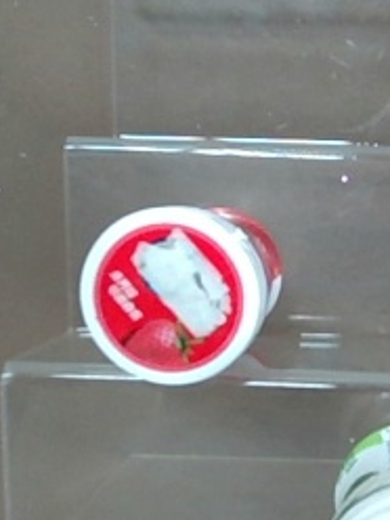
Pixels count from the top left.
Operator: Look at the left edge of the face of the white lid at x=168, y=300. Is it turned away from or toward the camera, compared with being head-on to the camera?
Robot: away from the camera
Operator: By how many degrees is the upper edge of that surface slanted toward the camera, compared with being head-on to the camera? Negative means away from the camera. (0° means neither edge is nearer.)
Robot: 8
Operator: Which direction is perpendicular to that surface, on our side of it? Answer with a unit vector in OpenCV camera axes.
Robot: x=-0.19, y=0.08, z=-0.98
